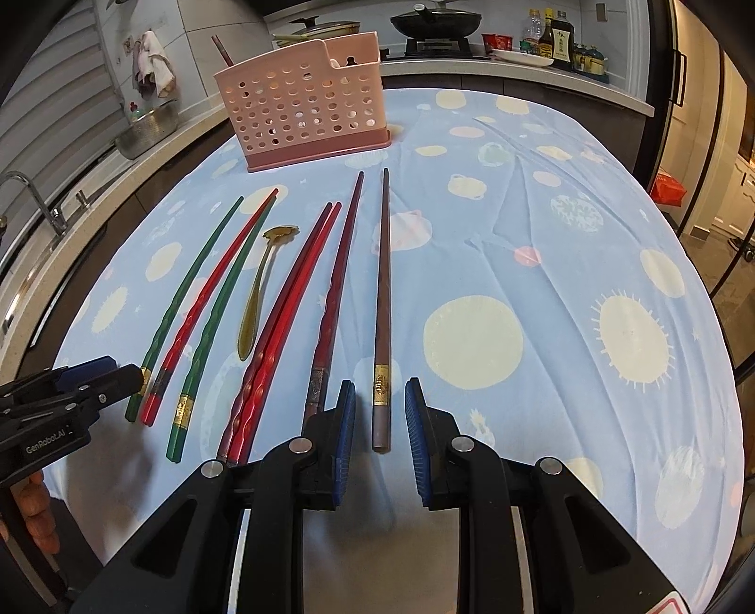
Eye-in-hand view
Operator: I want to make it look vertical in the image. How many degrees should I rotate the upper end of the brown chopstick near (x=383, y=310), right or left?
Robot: turn it left by 1 deg
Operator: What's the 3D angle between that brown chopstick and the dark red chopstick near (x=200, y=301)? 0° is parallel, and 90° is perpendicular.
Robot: 10 deg
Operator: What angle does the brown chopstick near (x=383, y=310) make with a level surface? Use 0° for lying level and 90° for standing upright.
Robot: 0 deg
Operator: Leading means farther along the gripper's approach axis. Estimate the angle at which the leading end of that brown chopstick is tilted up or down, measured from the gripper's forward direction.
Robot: up by 40 deg
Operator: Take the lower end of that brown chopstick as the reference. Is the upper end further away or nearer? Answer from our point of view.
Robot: further away
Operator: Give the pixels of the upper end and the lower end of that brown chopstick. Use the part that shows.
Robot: (x=385, y=168) and (x=380, y=452)
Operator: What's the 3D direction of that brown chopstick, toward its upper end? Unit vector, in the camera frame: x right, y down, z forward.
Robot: [0.03, -0.80, 0.61]
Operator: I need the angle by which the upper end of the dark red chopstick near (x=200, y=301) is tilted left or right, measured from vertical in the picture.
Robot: right by 29 deg
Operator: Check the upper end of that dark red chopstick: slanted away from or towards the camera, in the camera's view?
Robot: away
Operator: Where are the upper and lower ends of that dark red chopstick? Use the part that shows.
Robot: (x=277, y=189) and (x=145, y=424)
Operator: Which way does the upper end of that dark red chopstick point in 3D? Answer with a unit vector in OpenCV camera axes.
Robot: [0.19, -0.80, 0.57]
